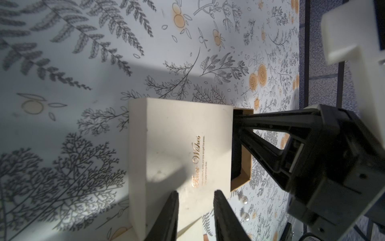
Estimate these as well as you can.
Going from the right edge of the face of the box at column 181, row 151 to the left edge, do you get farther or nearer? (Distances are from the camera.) Nearer.
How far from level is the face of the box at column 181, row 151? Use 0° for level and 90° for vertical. 1 degree.
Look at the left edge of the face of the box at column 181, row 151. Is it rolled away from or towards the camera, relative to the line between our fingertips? Towards the camera.
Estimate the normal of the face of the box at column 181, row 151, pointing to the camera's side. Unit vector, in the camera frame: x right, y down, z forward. [0.64, 0.07, -0.76]
